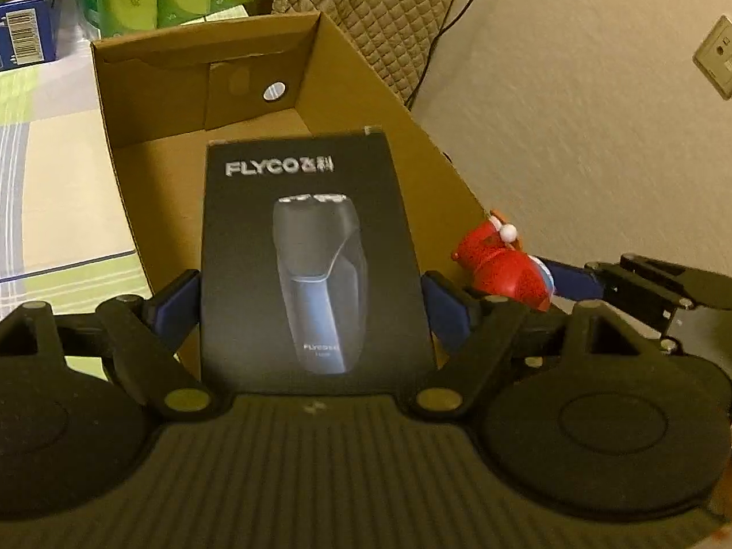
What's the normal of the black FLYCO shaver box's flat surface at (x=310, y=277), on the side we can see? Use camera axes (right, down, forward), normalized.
x=0.10, y=-0.37, z=-0.92
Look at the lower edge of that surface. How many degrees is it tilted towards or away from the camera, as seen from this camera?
Towards by 21°
